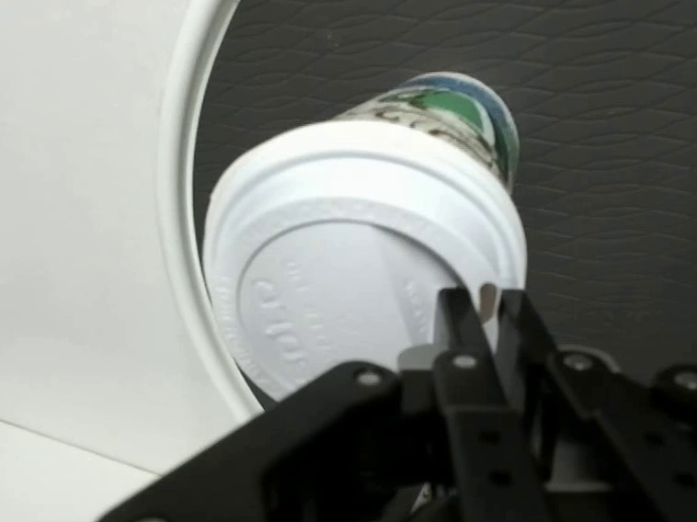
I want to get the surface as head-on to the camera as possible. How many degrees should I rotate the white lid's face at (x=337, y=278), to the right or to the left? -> turn it 12° right
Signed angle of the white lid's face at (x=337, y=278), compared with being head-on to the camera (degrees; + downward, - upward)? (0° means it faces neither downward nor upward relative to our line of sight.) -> 28
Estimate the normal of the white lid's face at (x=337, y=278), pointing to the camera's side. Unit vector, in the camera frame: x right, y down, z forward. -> (-0.17, 0.43, -0.88)
